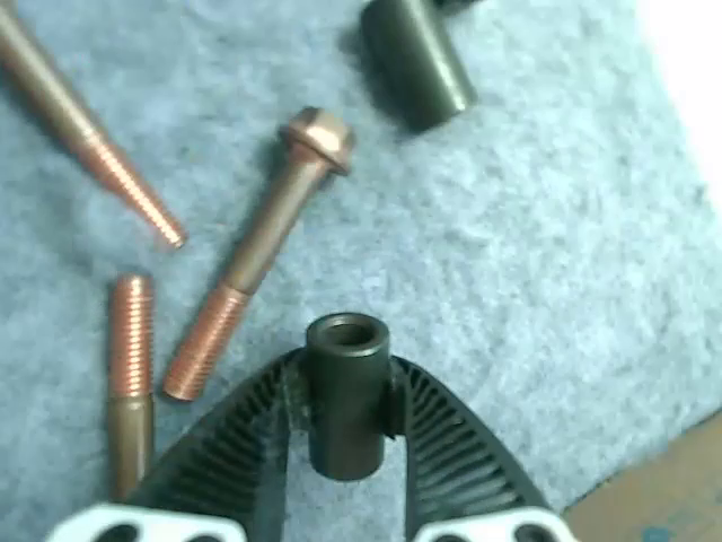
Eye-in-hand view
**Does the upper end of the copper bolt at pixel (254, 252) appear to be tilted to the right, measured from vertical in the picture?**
Yes

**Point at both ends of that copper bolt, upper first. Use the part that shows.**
(331, 113) and (173, 398)

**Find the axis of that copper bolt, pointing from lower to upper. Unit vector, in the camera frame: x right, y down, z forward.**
x=0.49, y=-0.87, z=-0.03

